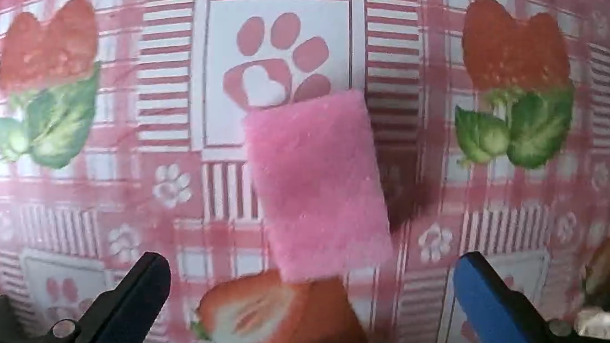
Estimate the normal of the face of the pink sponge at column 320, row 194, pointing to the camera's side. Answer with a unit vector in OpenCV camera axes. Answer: (-0.02, 0.24, -0.97)
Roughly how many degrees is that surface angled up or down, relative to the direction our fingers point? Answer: up by 4 degrees
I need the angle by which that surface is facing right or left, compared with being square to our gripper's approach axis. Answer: left by 1 degree
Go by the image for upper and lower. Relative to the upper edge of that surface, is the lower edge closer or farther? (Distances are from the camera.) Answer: farther
